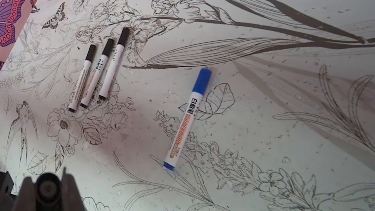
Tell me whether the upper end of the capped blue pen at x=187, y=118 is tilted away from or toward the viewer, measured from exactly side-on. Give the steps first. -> Ends: upper x=207, y=68; lower x=168, y=168
Axis, lower to upper (right, down, forward): (0.37, -0.90, 0.22)
Result: Away.
